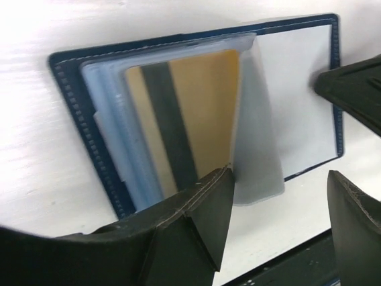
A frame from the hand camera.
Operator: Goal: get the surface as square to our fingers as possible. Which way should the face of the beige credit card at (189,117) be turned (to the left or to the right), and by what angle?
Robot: turn it left by 29 degrees
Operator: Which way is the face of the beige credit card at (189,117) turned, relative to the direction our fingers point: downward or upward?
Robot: up
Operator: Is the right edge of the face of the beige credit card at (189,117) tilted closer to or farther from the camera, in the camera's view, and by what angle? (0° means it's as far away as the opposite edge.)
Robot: farther by 8 degrees
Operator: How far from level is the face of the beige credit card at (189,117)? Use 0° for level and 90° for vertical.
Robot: 7 degrees
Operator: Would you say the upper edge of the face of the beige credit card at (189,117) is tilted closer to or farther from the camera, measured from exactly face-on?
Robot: closer
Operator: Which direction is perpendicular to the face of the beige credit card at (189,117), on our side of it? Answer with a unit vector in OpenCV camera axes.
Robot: (0.14, 0.37, -0.92)
